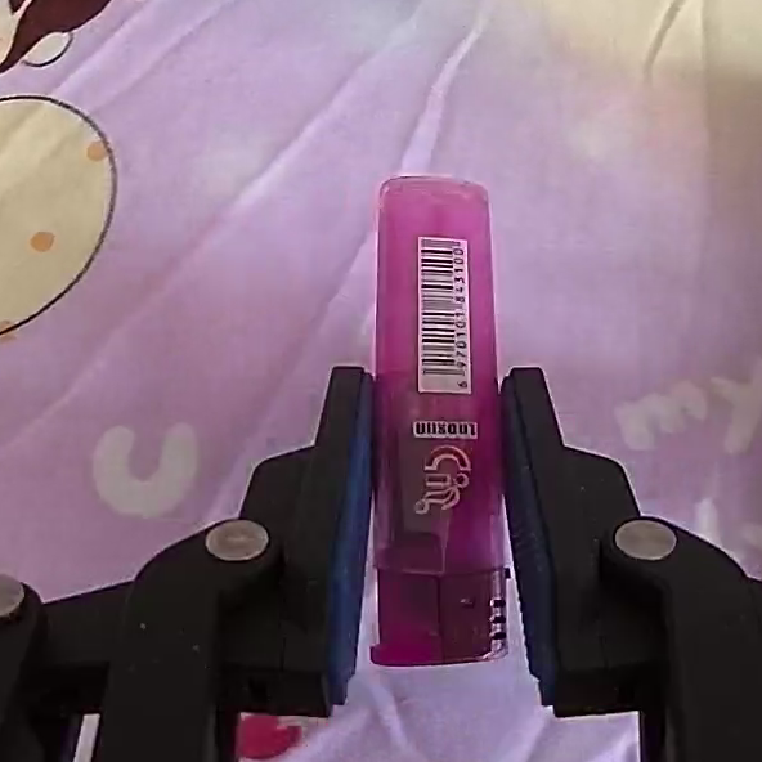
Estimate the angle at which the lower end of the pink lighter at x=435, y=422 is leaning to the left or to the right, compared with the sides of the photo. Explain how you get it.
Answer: Ends: lower x=443, y=667; upper x=427, y=176
Result: Right by 2°
